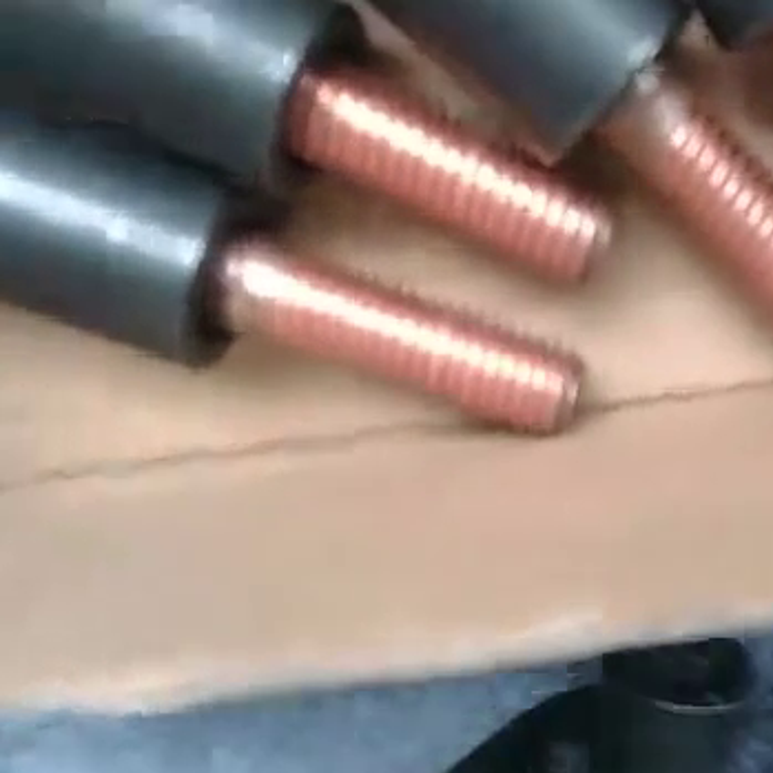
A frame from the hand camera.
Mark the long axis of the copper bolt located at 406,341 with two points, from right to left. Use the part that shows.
577,401 and 212,274

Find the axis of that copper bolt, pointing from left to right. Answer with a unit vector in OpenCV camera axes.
x=0.95, y=0.31, z=-0.07

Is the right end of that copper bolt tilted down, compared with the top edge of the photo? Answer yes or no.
yes

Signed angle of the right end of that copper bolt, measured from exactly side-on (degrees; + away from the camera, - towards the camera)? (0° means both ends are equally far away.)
-4

